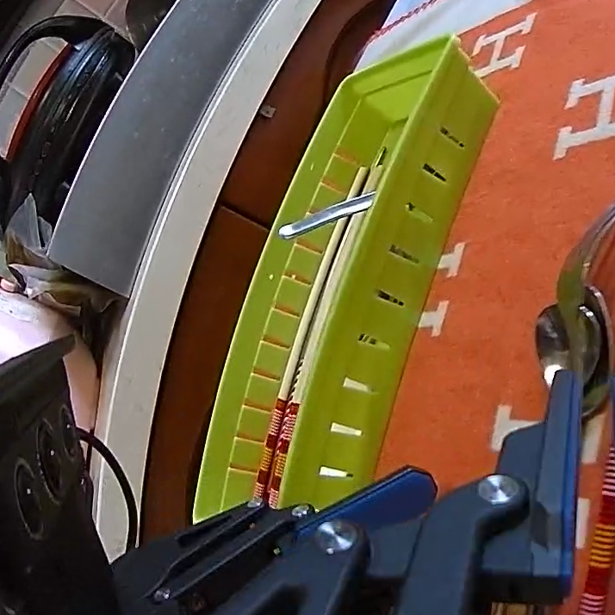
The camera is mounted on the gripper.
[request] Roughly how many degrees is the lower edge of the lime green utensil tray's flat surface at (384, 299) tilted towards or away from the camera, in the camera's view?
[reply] Away from the camera by 11°
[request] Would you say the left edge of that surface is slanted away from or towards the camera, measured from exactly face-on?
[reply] Towards the camera
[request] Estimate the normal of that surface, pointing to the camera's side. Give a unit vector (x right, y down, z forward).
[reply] (0.50, 0.17, -0.85)
